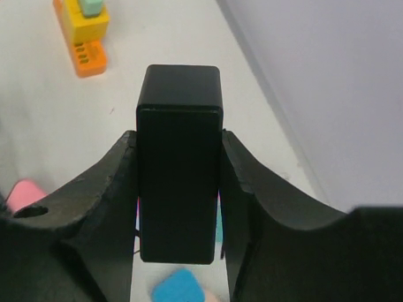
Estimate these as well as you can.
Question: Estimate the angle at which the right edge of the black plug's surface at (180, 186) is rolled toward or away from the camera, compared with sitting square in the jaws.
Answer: 1 degree toward.

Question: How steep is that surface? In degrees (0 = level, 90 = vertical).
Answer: 47 degrees.

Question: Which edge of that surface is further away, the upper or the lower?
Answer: Lower.

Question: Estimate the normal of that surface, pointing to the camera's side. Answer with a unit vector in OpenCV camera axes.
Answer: (0.02, 0.48, -0.88)

